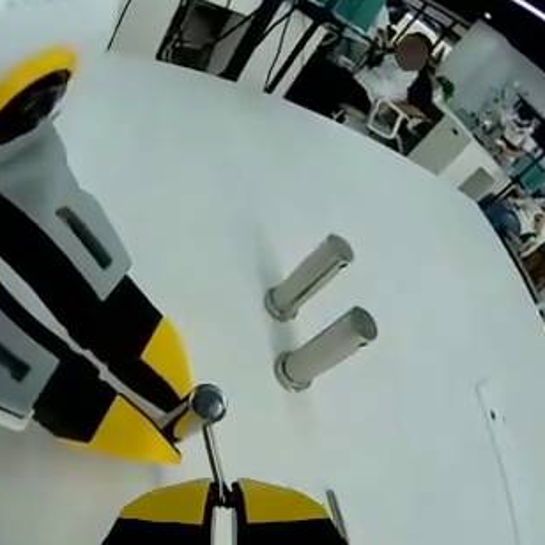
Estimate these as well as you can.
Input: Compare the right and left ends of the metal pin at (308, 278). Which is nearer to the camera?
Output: right
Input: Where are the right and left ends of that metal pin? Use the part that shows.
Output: (347, 242) and (269, 313)
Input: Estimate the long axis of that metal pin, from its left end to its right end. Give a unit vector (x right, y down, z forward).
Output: [0.56, -0.57, -0.61]
